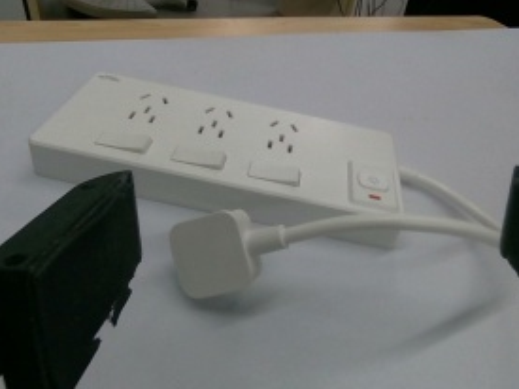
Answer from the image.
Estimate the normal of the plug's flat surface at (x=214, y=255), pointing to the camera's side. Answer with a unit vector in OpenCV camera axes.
x=-0.29, y=0.09, z=-0.95
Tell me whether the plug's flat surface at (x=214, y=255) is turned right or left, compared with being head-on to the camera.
Left.
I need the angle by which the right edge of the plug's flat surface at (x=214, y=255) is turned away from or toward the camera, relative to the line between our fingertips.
15 deg toward.
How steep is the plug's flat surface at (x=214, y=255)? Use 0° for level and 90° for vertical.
56 deg.
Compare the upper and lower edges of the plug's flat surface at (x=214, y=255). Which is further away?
Lower.
